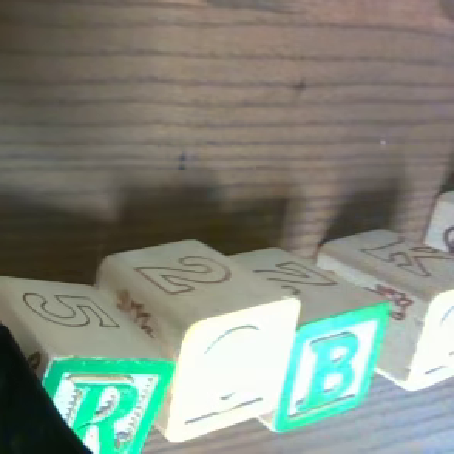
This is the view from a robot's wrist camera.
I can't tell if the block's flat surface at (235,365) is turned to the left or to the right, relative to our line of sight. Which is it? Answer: Right.
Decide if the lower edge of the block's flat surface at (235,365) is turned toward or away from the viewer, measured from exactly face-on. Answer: Away.
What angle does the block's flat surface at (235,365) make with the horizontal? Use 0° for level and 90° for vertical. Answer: 1 degree.
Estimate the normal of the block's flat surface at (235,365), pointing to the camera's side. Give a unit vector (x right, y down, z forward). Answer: x=0.69, y=0.36, z=-0.63
